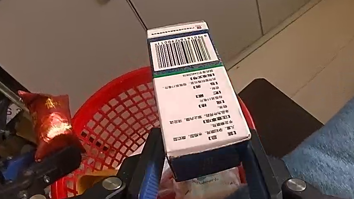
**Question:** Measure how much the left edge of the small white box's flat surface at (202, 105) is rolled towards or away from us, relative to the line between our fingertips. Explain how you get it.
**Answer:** Normal (right, down, forward): x=-0.05, y=-0.55, z=-0.84
Line between the fingertips: x=1.00, y=0.01, z=-0.09
Result: 1° towards

